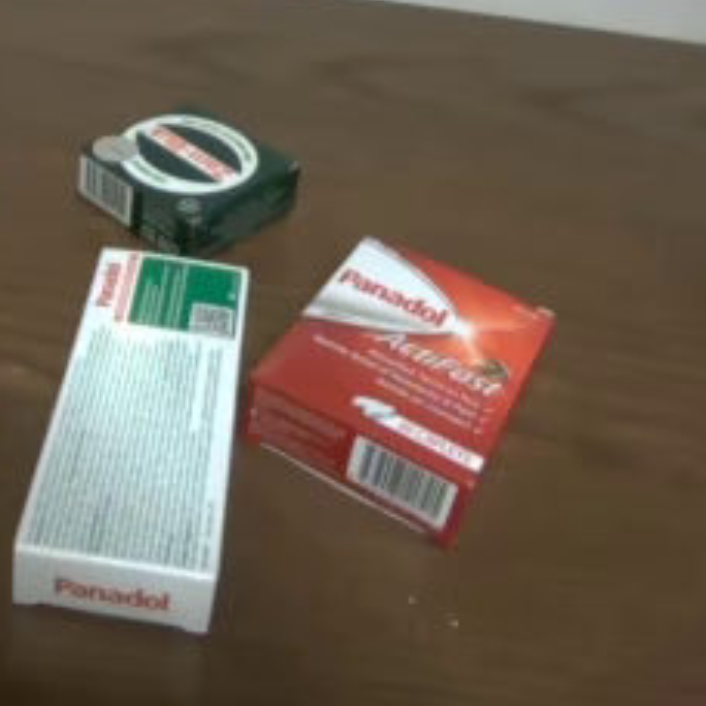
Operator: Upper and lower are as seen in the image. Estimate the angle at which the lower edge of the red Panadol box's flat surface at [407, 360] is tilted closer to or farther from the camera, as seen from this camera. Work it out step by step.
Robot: Normal (right, down, forward): (0.19, -0.71, -0.68)
Result: closer by 47 degrees
